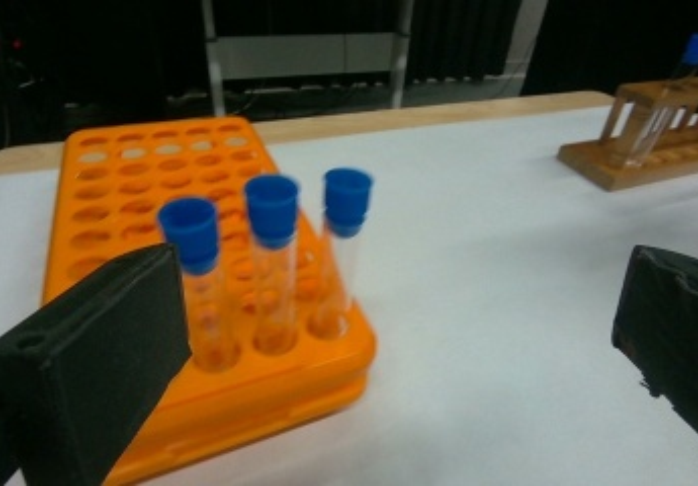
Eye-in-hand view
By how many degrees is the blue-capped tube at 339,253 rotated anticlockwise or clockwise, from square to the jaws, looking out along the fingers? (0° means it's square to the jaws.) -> 7 degrees clockwise
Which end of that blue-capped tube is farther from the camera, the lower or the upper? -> Lower
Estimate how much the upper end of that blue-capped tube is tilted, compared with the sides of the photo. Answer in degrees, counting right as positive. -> 6
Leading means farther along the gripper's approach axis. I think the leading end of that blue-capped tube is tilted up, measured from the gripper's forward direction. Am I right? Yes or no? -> No
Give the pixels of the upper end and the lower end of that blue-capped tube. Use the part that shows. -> 348,168 and 330,340
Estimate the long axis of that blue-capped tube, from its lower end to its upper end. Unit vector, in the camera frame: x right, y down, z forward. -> x=0.09, y=-0.72, z=-0.69
